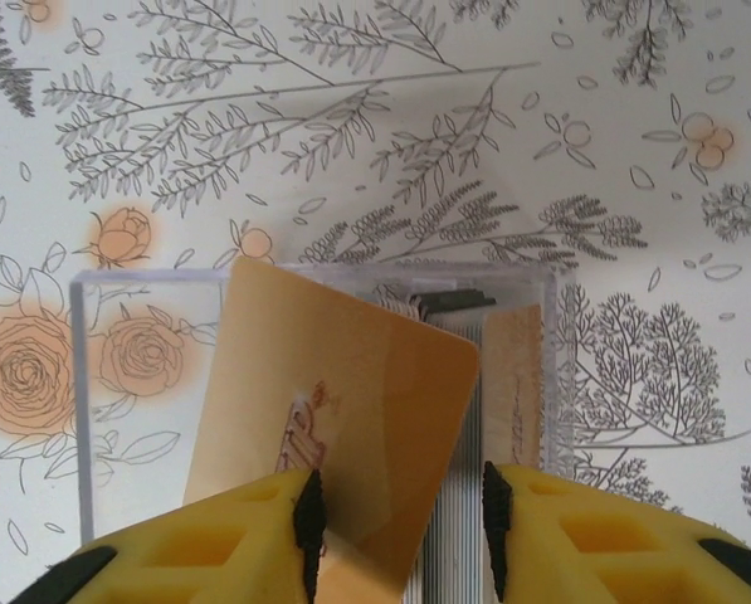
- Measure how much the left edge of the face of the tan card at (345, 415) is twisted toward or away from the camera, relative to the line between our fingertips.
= 19 deg away.
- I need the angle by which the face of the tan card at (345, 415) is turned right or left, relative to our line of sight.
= 25 deg left.
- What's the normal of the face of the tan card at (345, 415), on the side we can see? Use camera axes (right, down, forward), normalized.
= x=-0.36, y=-0.02, z=-0.93
